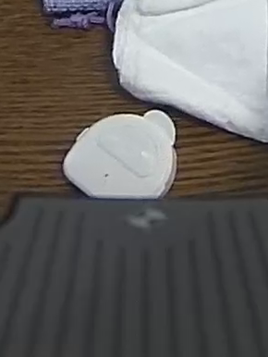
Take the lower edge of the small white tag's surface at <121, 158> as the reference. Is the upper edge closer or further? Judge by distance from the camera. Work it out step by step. Normal (right, down, forward): (-0.08, -0.27, -0.96)
Result: further
